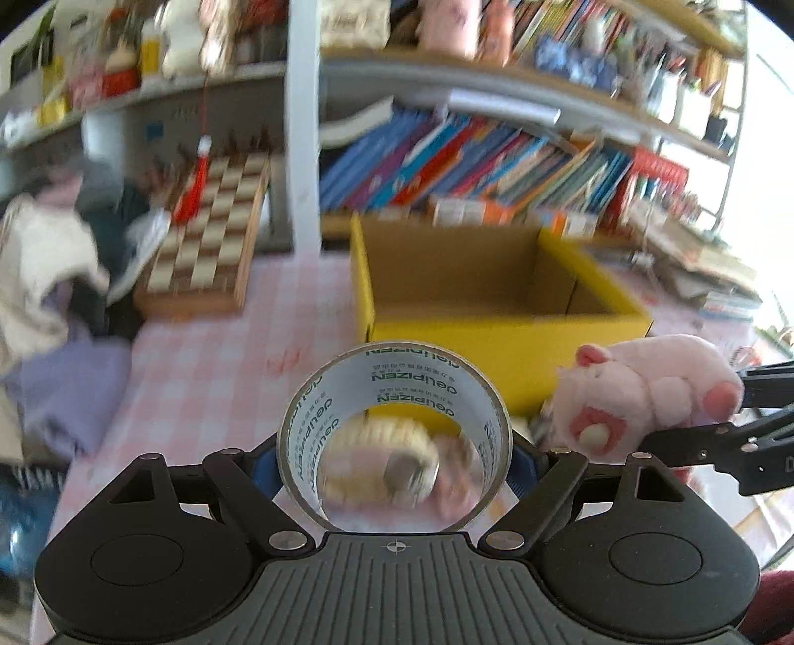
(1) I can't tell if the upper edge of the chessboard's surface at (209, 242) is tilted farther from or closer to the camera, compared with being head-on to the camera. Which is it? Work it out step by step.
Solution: Normal (right, down, forward): [0.11, -0.50, -0.86]
Result: Farther
